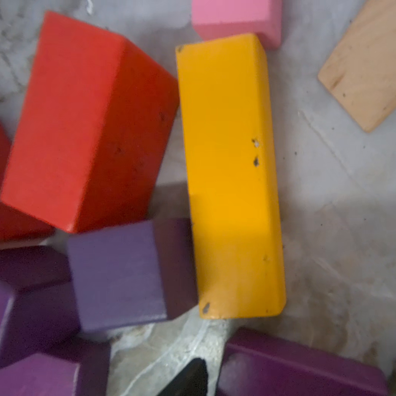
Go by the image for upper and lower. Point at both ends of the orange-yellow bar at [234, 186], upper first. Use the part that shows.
[226, 31] and [241, 321]
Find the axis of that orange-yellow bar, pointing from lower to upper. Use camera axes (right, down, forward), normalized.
(-0.04, -1.00, 0.07)
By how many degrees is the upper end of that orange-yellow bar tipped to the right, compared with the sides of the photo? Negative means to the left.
-3
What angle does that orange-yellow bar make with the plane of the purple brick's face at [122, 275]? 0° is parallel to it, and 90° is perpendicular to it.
0 degrees
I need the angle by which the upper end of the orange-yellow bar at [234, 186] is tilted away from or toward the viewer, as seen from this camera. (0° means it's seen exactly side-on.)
Away by 7 degrees
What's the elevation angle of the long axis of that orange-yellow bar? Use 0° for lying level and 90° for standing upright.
0 degrees
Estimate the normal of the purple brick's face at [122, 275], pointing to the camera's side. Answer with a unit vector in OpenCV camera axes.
(-0.49, -0.04, -0.87)
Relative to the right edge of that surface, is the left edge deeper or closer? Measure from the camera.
Deeper
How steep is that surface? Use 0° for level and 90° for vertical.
1 degree
